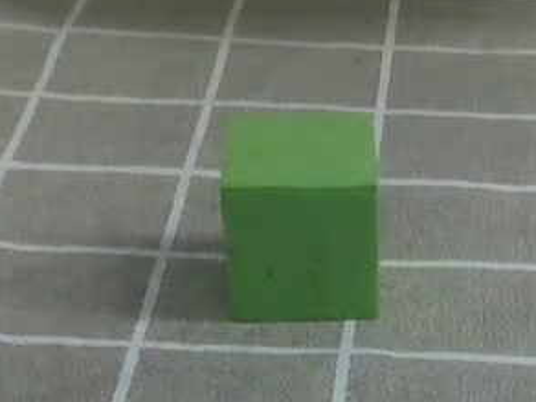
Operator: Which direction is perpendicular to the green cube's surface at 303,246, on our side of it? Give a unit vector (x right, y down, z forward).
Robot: x=-0.04, y=0.45, z=-0.89
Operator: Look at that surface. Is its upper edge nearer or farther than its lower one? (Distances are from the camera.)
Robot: Nearer.
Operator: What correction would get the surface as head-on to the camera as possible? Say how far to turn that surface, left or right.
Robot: Turn it 1° right.
